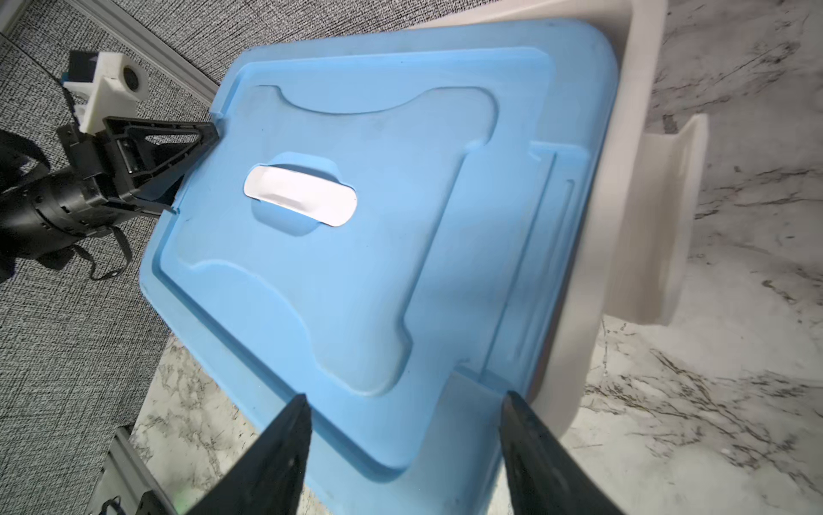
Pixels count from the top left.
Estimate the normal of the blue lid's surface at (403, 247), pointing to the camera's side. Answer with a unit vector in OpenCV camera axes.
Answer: [-0.42, -0.28, -0.86]
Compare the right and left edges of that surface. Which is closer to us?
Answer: right
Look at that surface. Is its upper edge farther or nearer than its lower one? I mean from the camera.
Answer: farther
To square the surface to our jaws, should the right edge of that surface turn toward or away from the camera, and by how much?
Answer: turn it away from the camera by 28 degrees
